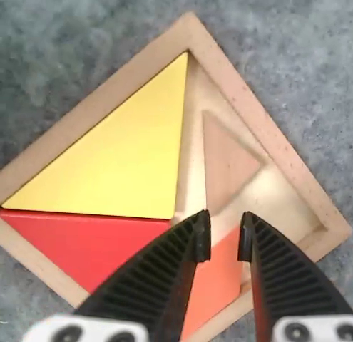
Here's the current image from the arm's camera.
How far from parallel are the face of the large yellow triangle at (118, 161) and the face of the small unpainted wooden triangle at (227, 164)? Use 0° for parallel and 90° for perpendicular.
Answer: 1°
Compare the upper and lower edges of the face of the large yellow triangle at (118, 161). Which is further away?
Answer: The lower edge
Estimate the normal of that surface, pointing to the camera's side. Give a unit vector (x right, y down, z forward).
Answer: [-0.01, 0.26, -0.97]
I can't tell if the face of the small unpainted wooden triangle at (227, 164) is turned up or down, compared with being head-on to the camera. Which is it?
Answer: Down
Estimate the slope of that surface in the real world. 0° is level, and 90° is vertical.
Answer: 1°
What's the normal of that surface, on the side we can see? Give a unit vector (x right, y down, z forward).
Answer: [-0.02, 0.26, -0.96]
